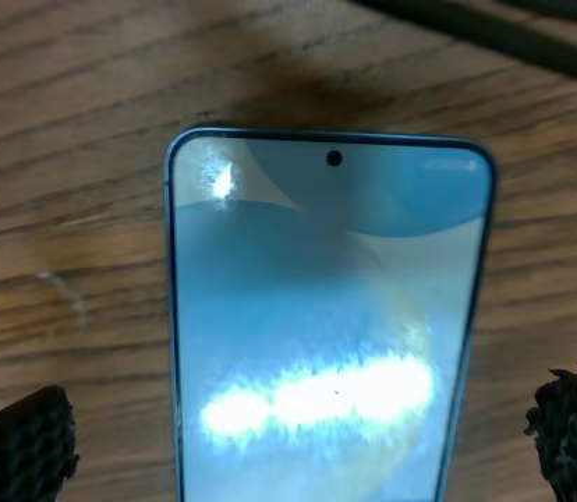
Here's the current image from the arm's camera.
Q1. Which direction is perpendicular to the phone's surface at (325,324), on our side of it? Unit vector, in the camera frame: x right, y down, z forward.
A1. x=0.02, y=0.31, z=-0.95

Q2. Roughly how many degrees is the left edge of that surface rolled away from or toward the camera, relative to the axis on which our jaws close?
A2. 2° toward

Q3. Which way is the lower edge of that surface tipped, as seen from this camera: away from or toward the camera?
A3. away

